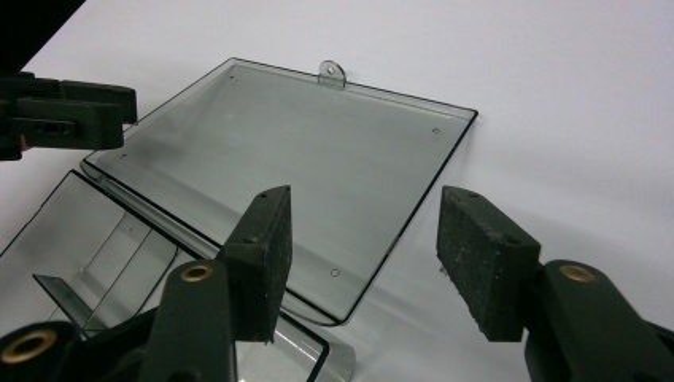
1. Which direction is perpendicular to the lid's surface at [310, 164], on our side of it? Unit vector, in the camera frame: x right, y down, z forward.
[-0.32, -0.43, -0.85]
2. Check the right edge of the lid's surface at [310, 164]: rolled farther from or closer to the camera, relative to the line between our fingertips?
closer
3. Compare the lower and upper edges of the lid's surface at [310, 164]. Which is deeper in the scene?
upper
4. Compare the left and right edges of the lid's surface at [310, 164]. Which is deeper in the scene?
left
